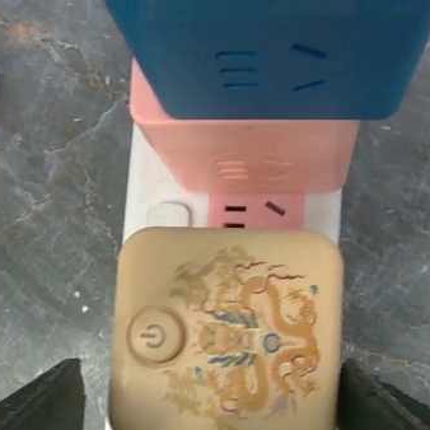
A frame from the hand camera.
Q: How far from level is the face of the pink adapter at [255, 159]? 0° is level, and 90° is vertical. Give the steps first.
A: Normal (right, down, forward): (-0.04, 0.96, -0.26)
Up: (-0.19, -0.26, -0.95)
Result: 90°
